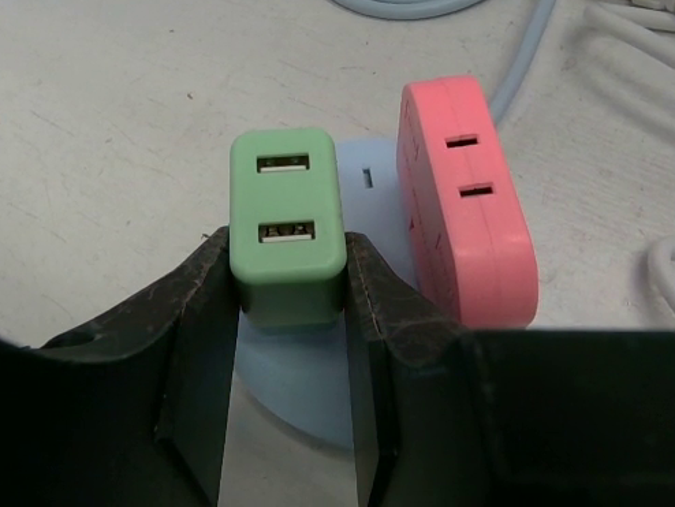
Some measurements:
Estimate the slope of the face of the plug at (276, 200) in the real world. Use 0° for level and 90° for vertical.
10 degrees
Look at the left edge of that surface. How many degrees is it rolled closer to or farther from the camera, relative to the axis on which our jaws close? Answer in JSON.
{"direction": "none", "degrees": 0}
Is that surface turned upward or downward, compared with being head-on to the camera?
up
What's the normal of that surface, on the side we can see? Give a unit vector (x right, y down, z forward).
(0.03, -0.38, -0.93)
